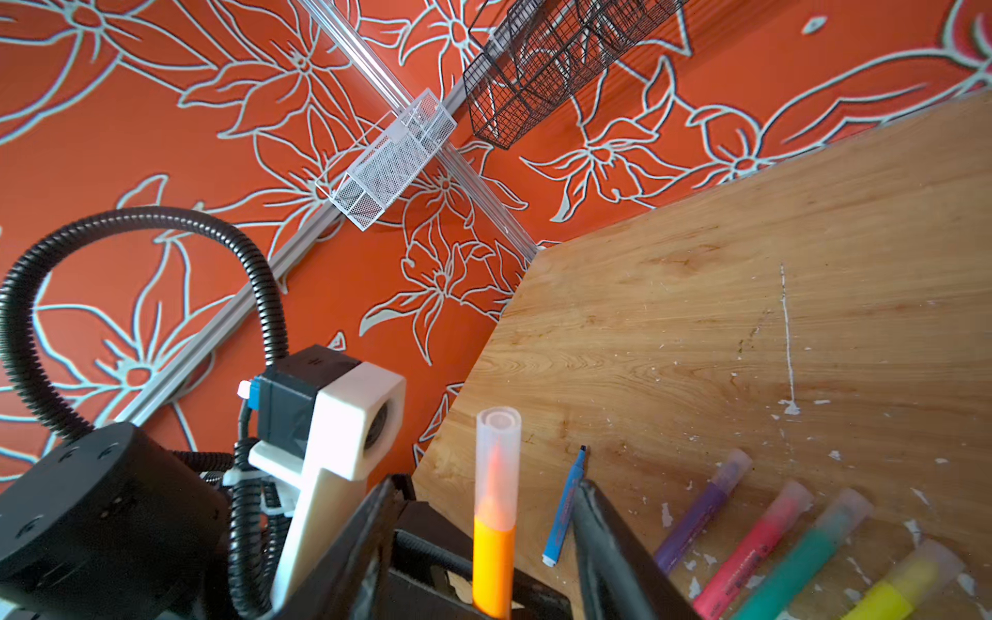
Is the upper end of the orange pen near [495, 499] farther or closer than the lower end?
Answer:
closer
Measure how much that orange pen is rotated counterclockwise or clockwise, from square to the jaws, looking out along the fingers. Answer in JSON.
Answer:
{"direction": "clockwise", "degrees": 2}
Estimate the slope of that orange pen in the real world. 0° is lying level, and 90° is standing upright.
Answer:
43 degrees
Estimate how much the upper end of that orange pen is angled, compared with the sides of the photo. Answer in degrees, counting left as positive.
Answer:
-3
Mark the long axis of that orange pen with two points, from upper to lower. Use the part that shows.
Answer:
[499, 406] and [490, 617]
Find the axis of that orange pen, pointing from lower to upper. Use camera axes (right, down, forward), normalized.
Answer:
(0.04, -0.97, -0.24)
